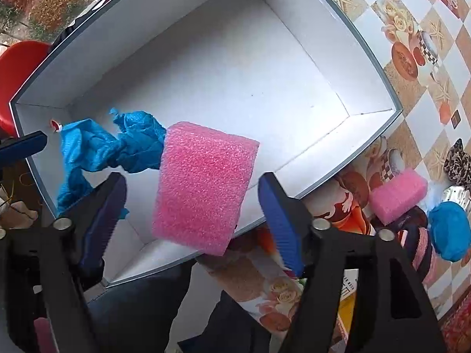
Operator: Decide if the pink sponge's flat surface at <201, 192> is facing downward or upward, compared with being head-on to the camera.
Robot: down
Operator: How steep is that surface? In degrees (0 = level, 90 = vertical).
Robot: 5°
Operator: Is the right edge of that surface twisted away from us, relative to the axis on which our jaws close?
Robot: no
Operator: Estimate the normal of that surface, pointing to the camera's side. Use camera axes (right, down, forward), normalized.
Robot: [0.02, 0.28, -0.96]
